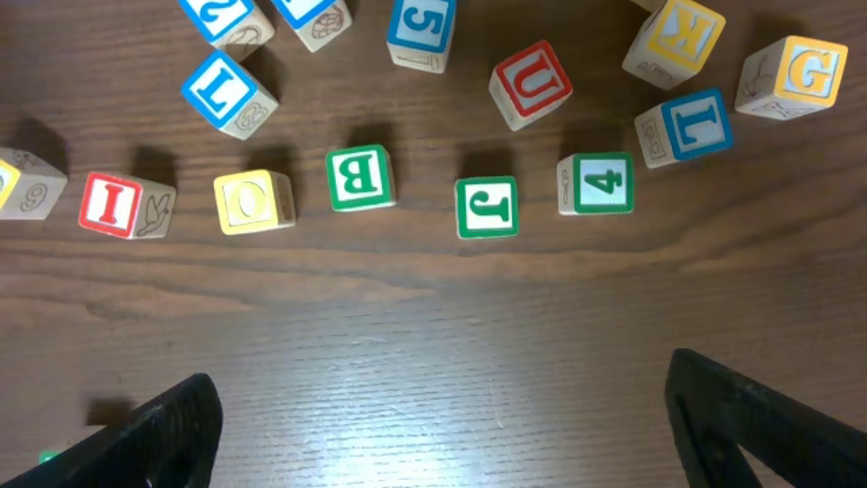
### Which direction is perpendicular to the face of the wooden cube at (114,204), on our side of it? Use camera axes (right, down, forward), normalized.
(-0.01, 0.05, -1.00)

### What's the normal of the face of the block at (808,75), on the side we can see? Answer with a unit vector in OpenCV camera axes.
(0.02, 0.02, -1.00)

